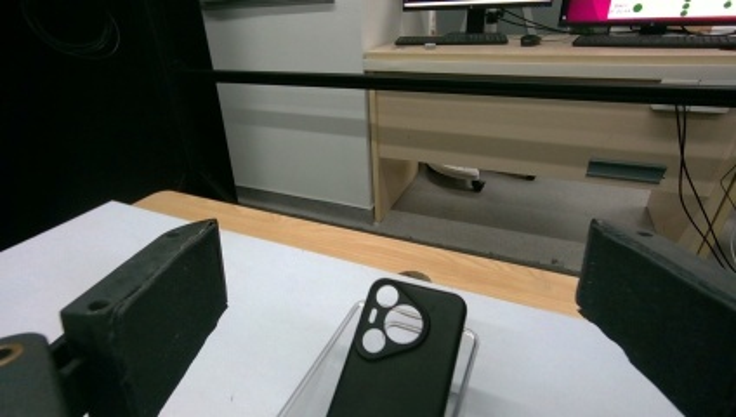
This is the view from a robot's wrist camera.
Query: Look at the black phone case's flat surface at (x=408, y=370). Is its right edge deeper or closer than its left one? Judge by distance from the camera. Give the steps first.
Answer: Normal (right, down, forward): x=-0.23, y=-0.53, z=-0.81
Result: closer
